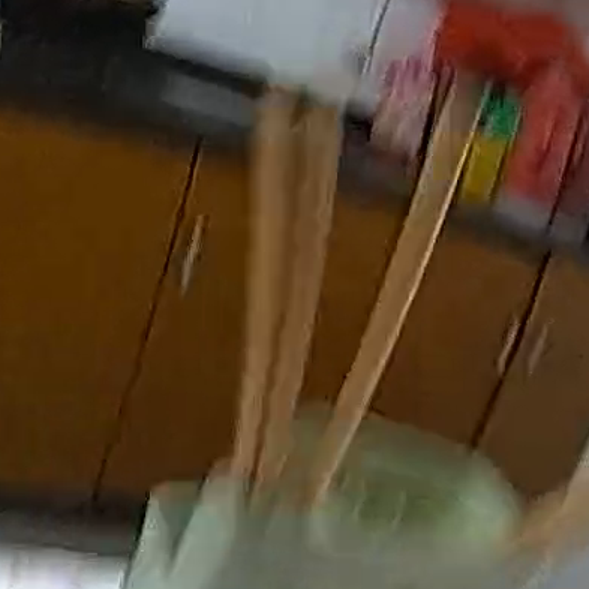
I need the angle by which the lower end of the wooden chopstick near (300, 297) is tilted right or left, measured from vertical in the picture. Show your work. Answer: Ends: lower (264, 488); upper (321, 104)
Result: Left by 8 deg.
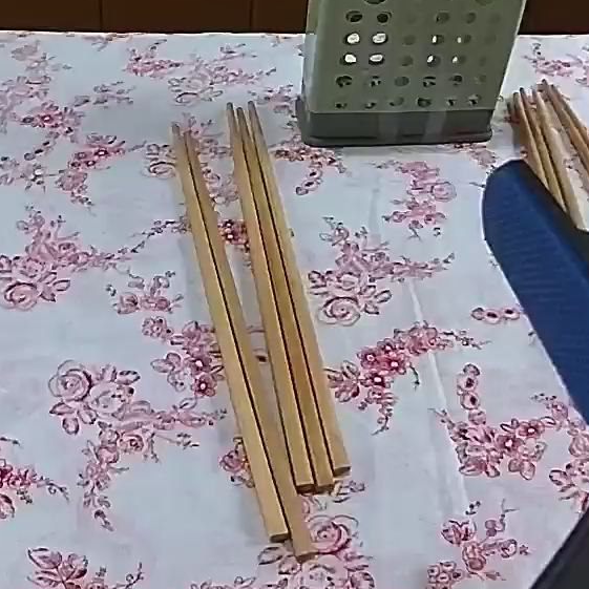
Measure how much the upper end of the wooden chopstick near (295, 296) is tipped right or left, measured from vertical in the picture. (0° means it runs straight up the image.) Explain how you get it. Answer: Ends: upper (250, 104); lower (339, 484)
Result: Left by 13 deg.
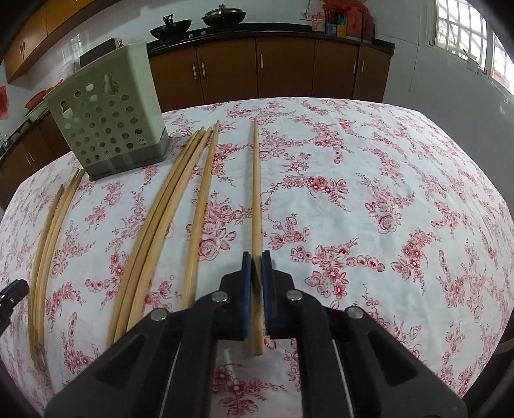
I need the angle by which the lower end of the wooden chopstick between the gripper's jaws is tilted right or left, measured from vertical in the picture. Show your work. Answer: Ends: lower (257, 354); upper (256, 118)
Result: 0 deg.
